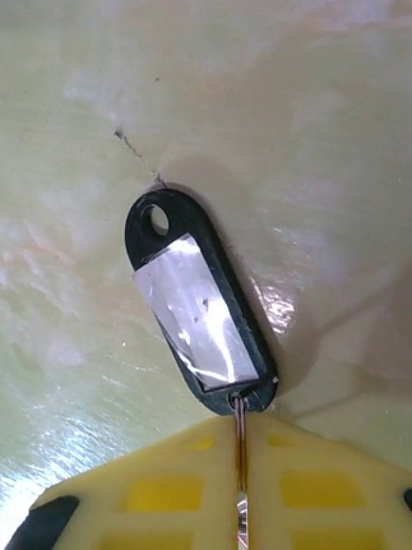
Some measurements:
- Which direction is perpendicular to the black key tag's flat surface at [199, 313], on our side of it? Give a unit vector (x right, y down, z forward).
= x=-0.55, y=0.29, z=-0.78
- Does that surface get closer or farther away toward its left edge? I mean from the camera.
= farther away
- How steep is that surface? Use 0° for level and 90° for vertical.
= 2 degrees
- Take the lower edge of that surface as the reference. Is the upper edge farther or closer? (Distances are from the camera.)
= closer
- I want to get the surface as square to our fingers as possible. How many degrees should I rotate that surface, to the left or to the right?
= turn it right by 30 degrees
